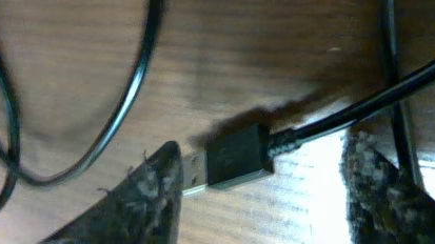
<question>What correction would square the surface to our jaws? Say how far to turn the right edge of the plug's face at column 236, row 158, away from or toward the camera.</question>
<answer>turn it 33 deg away from the camera</answer>
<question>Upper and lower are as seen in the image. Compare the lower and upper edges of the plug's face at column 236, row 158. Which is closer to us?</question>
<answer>lower</answer>
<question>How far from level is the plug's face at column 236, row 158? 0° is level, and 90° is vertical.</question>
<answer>45 deg</answer>
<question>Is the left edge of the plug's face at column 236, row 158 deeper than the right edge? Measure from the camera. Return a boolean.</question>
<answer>true</answer>
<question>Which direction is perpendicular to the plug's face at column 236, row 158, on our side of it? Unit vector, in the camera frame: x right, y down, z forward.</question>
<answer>[-0.64, -0.23, -0.74]</answer>
